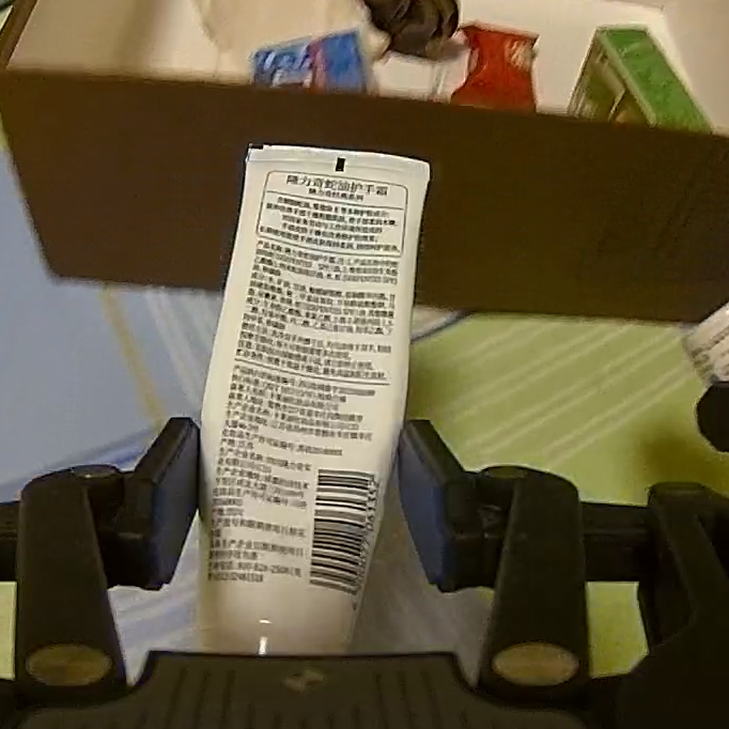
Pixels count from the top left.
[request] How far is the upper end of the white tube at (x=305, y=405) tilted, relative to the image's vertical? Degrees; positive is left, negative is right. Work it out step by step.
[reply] Ends: upper (x=342, y=147); lower (x=267, y=660)
Result: -8
